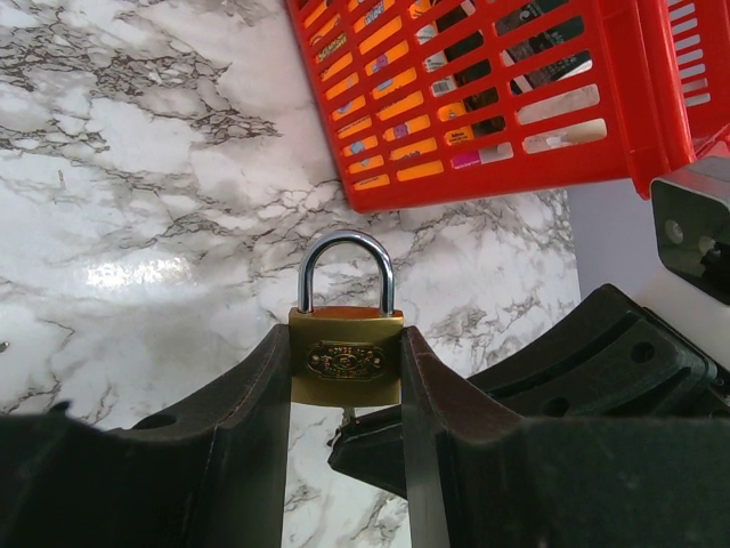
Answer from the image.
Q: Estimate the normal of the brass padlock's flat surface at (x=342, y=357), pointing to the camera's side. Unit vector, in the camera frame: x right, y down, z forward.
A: (0.00, 0.30, -0.95)
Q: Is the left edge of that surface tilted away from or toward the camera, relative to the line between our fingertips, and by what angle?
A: 0°
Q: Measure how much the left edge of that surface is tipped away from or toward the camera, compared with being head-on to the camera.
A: Away by 3°
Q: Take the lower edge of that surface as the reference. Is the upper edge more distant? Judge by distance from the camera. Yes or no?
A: No
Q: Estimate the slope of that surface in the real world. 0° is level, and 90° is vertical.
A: 50°
